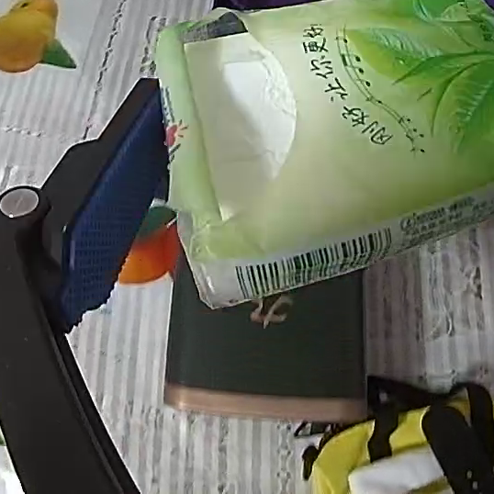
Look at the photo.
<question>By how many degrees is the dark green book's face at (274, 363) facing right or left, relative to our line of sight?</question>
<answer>Left by 4°</answer>
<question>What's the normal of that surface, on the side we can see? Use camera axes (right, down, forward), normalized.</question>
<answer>x=-0.10, y=-0.23, z=-0.97</answer>
